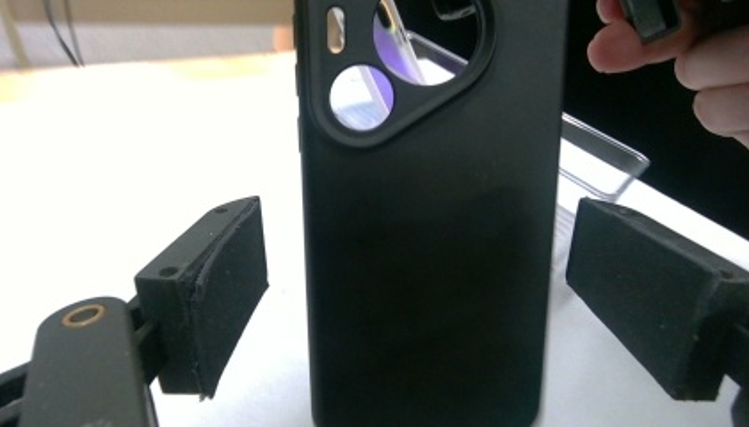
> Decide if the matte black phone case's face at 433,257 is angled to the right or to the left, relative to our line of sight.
right
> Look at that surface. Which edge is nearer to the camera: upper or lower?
upper
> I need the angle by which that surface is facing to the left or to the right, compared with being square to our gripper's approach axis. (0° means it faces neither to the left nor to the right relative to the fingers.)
right by 5 deg
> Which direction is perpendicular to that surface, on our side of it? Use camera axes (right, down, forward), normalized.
(0.07, 0.15, -0.99)
